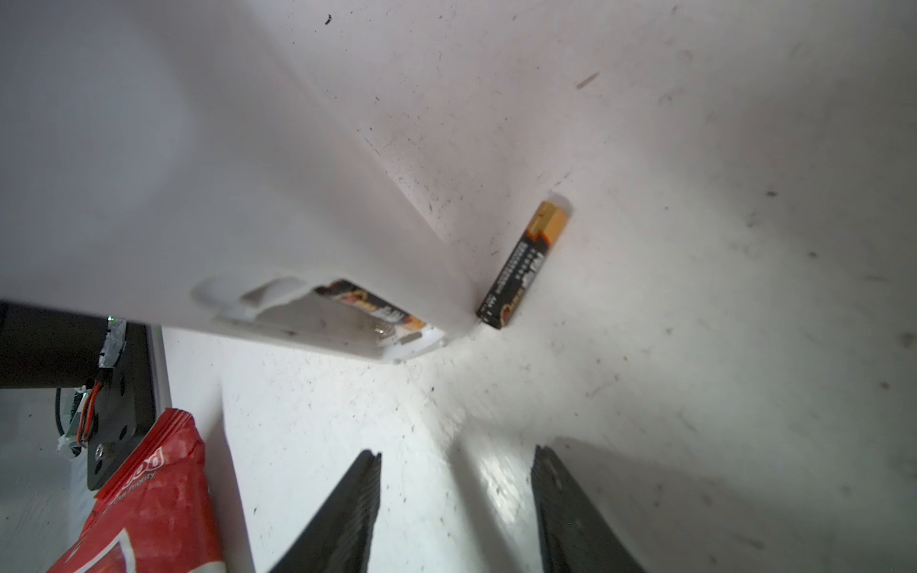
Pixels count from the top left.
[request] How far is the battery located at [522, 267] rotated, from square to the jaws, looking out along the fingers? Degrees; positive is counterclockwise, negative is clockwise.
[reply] -35
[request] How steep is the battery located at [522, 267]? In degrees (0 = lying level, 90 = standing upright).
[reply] 2 degrees
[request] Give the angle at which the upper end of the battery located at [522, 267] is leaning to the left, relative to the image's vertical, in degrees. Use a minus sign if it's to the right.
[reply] -31
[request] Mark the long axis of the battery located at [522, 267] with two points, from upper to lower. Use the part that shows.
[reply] [559, 206] and [488, 325]
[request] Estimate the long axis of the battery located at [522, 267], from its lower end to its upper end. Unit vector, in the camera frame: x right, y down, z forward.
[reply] [0.53, -0.85, -0.05]
